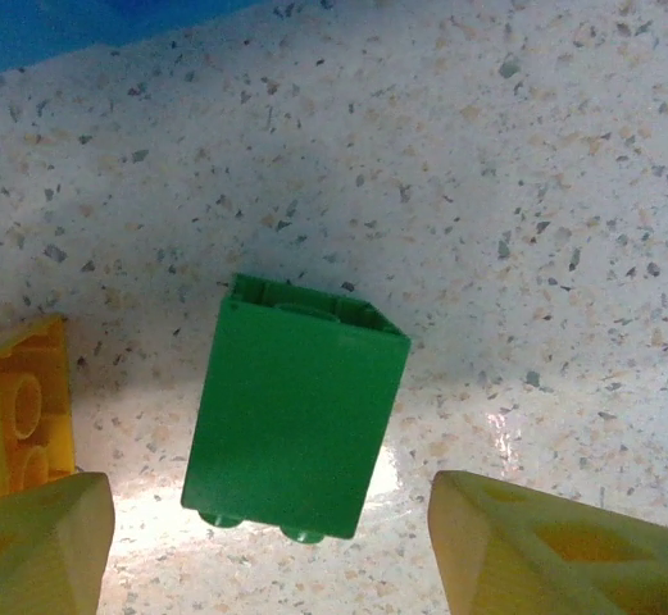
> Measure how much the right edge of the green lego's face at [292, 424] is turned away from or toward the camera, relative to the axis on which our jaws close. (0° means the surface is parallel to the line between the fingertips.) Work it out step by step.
Normal (right, down, forward): (0.18, 0.21, -0.96)
Line between the fingertips: (0.99, -0.01, 0.13)
Result: away by 3 deg
